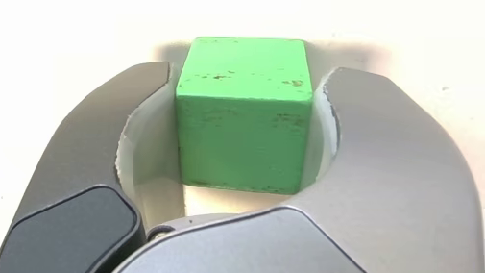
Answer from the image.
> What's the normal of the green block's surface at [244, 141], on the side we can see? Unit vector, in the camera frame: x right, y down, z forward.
(-0.02, 0.59, -0.81)
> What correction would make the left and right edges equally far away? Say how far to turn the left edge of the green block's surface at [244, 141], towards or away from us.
Turn it 1 degree towards us
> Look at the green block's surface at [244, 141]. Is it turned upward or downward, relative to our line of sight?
Downward
